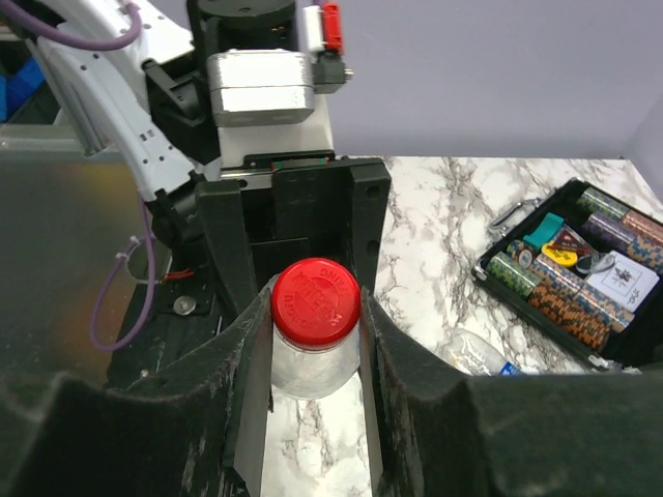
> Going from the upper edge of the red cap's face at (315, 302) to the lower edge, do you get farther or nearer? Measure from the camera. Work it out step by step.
Normal (right, down, forward): [0.06, -0.41, -0.91]
Result: nearer
